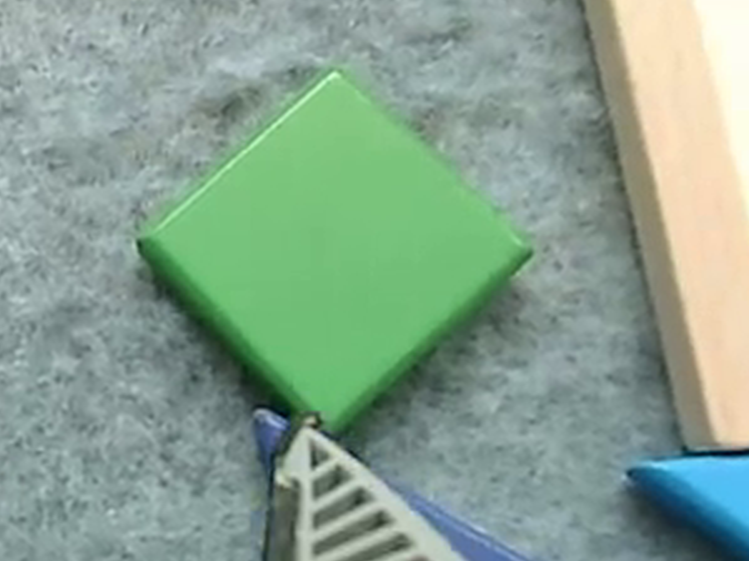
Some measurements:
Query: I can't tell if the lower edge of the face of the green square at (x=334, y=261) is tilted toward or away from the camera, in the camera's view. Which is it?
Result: Toward the camera.
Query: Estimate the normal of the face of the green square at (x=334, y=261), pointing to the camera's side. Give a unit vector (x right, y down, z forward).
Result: x=0.16, y=-0.23, z=-0.96
